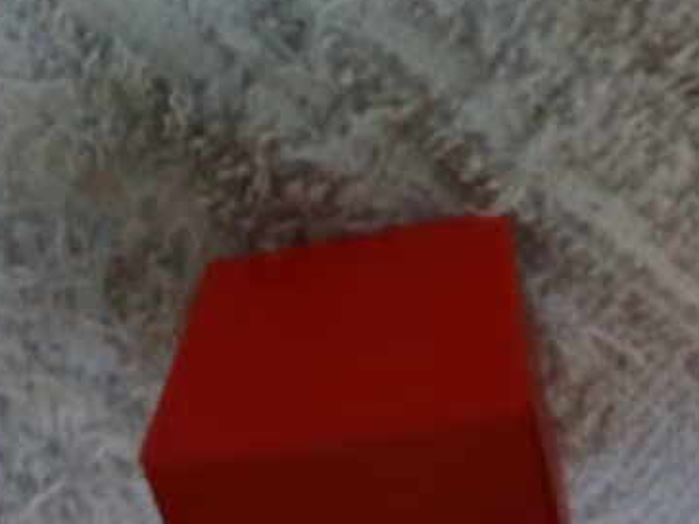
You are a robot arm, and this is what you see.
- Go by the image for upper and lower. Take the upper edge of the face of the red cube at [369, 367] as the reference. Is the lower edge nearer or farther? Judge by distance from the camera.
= Nearer
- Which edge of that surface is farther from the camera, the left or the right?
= The left edge
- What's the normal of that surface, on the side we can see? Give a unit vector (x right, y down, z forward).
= x=-0.17, y=-0.85, z=-0.50
